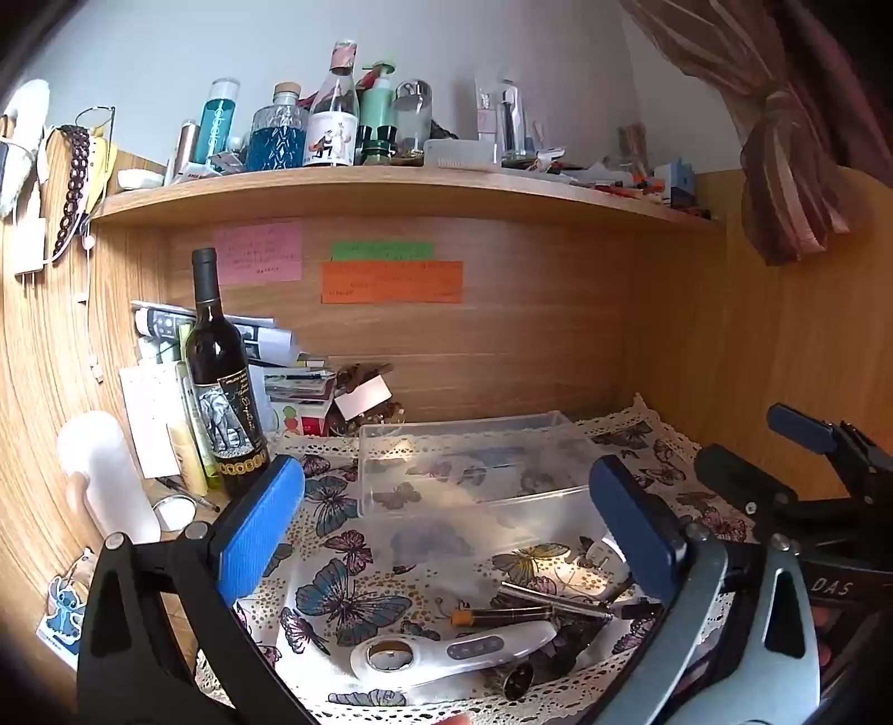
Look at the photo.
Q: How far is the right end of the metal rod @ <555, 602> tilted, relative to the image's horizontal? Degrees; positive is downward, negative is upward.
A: 14
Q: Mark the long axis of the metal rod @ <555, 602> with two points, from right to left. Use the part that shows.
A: <612, 614> and <499, 585>
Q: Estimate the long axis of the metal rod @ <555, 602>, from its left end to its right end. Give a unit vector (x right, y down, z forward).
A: [0.89, 0.20, -0.40]
